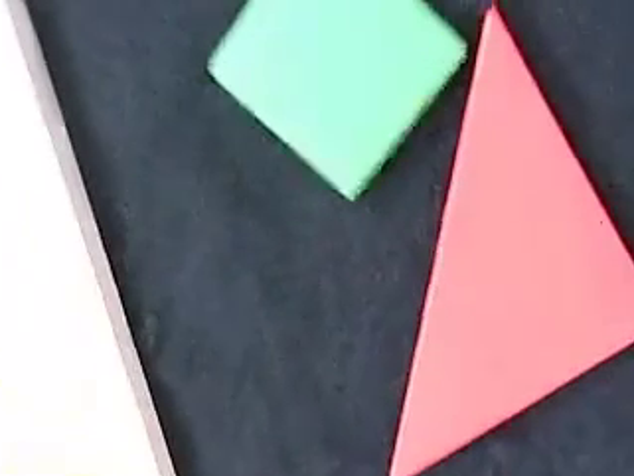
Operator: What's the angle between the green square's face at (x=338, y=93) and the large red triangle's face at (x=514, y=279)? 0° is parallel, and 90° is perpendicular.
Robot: 3°
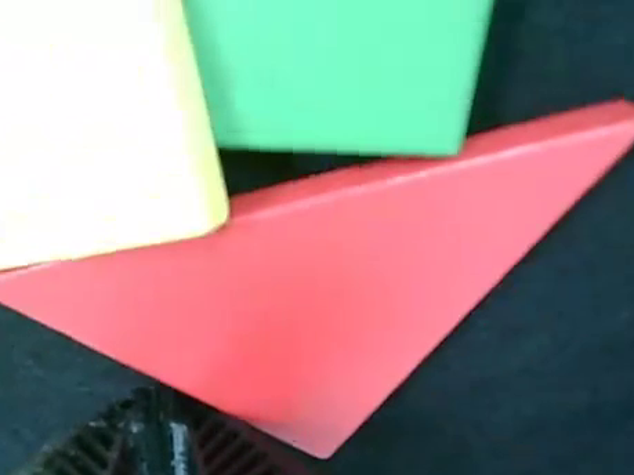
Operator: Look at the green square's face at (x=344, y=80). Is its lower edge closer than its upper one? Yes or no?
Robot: No
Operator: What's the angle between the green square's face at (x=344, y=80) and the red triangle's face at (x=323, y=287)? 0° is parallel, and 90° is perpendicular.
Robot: 4°
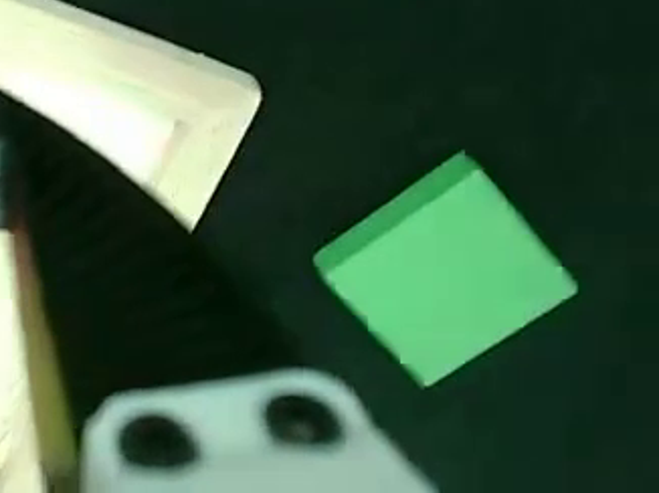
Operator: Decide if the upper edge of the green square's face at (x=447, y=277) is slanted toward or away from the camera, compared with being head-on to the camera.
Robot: Toward
